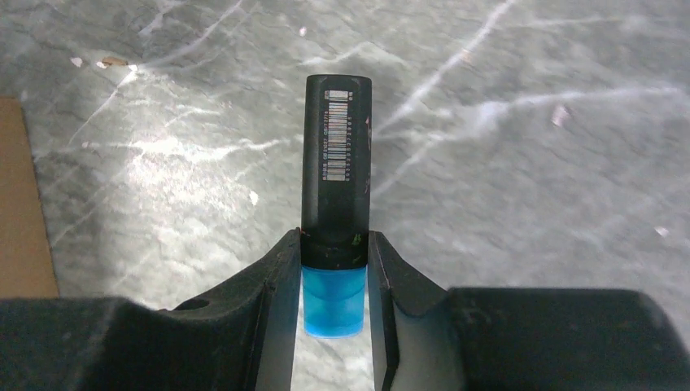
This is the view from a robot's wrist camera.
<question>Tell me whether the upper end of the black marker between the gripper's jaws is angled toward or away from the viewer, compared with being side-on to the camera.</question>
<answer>toward</answer>
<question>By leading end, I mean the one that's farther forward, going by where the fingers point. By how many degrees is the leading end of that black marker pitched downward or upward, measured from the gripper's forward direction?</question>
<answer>46° up</answer>
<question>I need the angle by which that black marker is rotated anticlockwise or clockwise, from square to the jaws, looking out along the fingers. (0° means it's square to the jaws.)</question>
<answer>3° clockwise</answer>
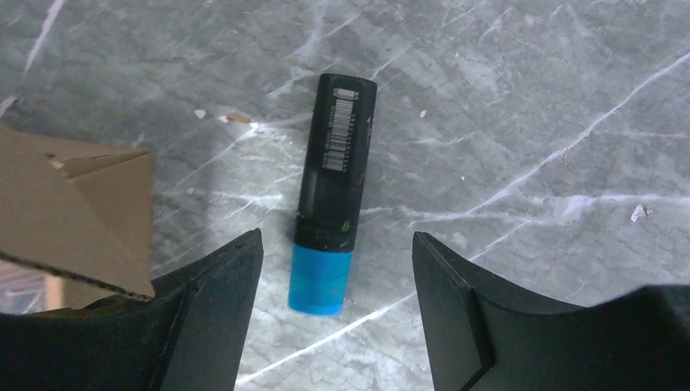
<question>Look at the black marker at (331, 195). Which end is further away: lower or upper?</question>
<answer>lower</answer>
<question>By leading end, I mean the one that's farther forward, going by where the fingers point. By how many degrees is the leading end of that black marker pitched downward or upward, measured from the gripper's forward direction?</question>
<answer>51° up</answer>
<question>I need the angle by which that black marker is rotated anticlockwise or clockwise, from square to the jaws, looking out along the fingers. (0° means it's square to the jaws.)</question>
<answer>10° clockwise</answer>
